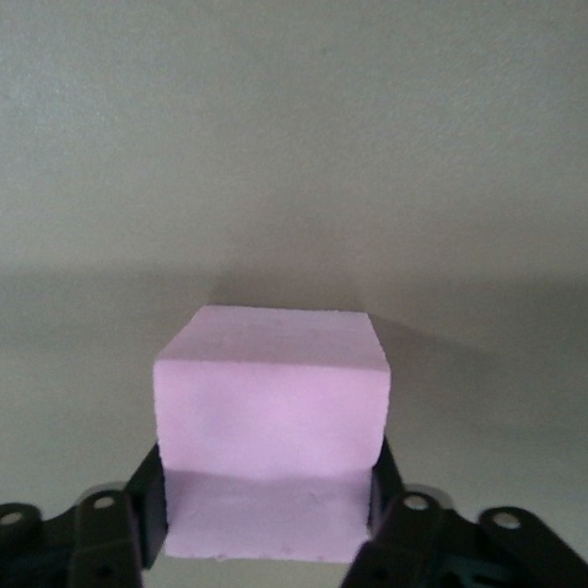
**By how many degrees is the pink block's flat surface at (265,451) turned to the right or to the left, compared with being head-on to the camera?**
4 degrees left

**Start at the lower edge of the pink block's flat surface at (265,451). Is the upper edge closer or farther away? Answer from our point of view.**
closer

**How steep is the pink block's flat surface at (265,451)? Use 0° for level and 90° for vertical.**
4 degrees

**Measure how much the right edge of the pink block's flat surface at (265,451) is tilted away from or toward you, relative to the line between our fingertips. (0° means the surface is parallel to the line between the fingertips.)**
1 degree away

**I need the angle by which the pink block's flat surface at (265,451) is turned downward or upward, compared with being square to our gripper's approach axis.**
9 degrees down

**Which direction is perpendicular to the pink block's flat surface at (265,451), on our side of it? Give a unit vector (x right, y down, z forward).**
[0.00, 0.24, -0.97]

